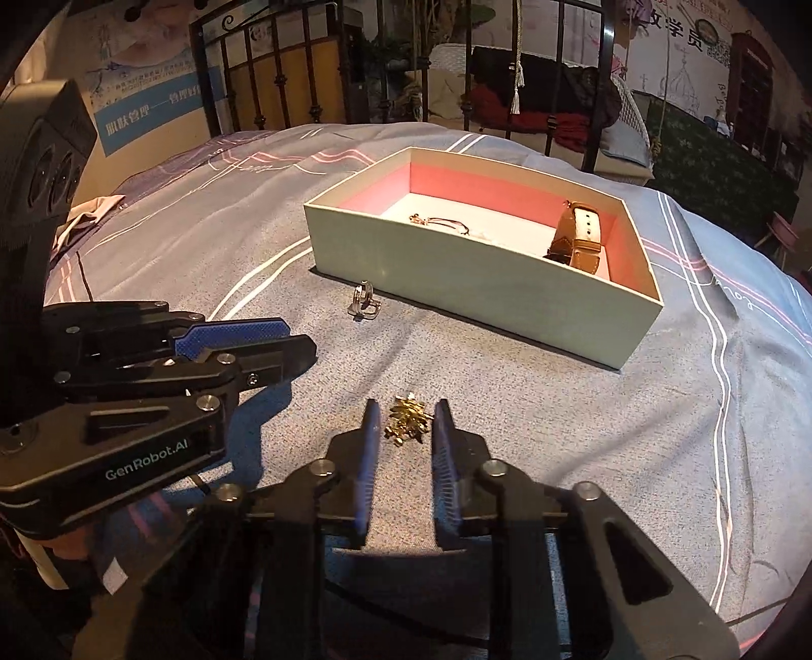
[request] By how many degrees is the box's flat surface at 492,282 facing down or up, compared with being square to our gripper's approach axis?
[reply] down by 30 deg
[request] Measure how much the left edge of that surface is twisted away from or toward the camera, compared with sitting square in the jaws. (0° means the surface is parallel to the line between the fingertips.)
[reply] away from the camera by 25 deg
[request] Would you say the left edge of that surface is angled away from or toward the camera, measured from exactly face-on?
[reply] away from the camera
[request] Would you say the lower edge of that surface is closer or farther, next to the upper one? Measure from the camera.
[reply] farther
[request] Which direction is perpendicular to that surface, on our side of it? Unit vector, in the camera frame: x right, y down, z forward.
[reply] x=-0.43, y=0.64, z=-0.64
